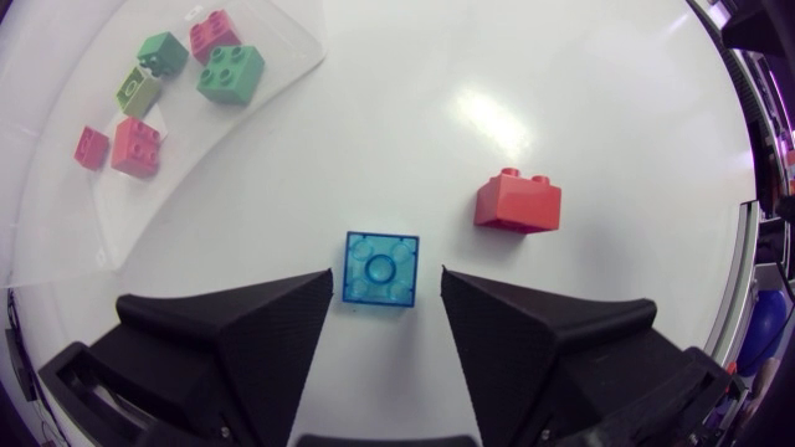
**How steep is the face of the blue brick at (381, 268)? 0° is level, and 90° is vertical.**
1 degree

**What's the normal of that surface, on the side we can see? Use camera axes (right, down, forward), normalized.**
(0.03, -0.07, -1.00)

